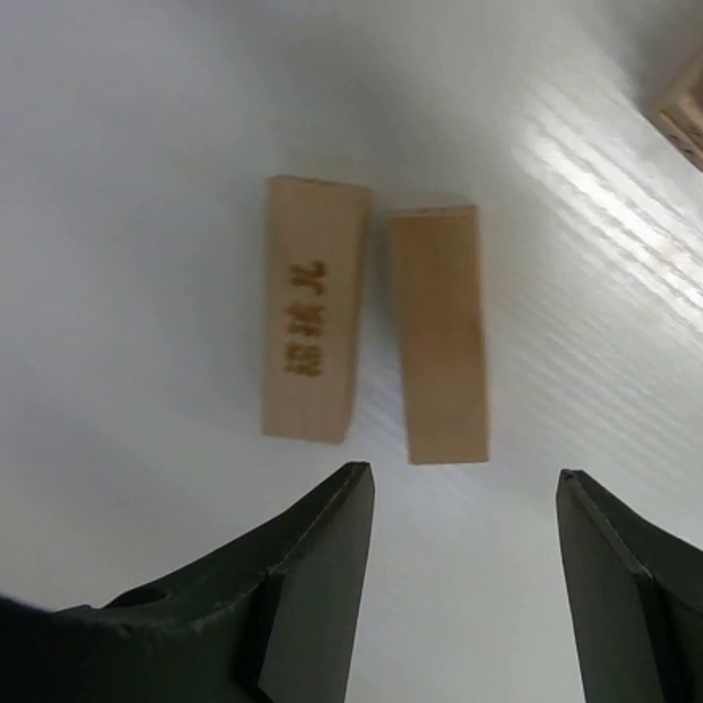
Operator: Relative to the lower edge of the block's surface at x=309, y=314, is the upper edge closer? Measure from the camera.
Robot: Yes
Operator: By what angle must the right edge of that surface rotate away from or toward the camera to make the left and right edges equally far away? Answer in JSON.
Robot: {"turn": "away", "degrees": 15}
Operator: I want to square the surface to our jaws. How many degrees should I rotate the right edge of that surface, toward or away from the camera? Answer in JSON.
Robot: {"turn": "away", "degrees": 1}
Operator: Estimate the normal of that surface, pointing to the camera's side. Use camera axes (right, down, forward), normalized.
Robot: x=-0.19, y=0.31, z=-0.93
